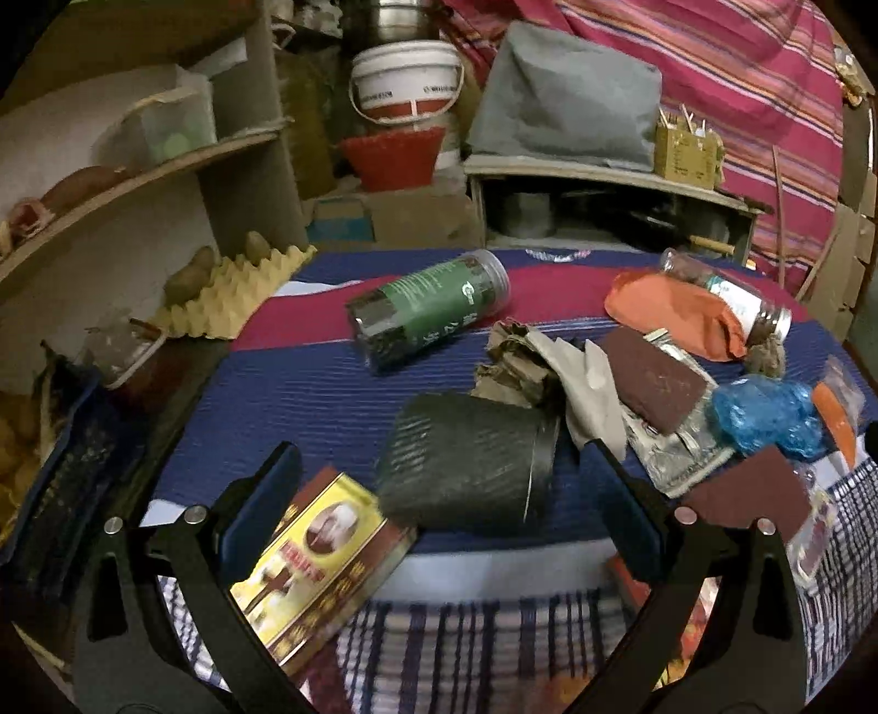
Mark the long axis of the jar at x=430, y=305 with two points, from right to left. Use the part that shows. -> x=504, y=269 and x=355, y=342
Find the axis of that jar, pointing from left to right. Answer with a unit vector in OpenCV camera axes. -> [0.80, -0.46, 0.38]
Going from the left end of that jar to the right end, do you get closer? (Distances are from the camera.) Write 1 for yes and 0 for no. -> 0
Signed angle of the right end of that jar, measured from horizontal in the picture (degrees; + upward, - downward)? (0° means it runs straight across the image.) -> 26
